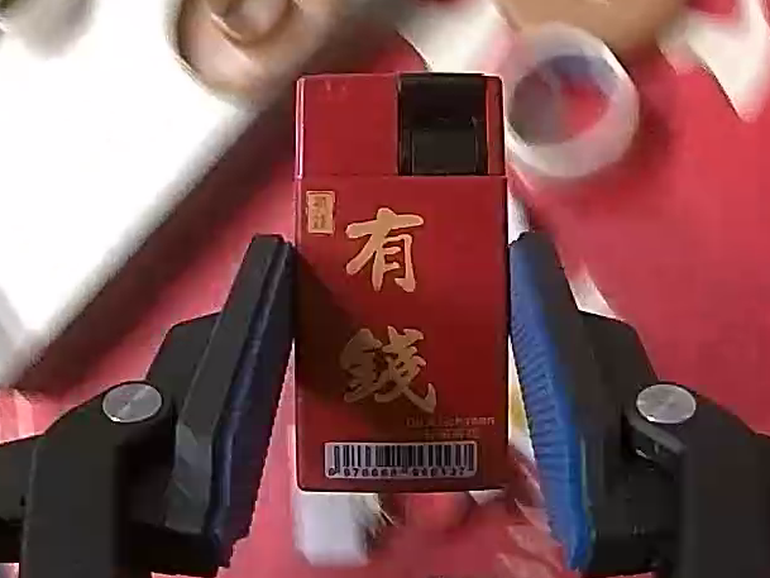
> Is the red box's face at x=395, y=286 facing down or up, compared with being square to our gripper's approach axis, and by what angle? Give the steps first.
Normal (right, down, forward): (-0.01, 0.05, -1.00)
Fingers: (0.02, -0.53, 0.85)
Result: 29° up
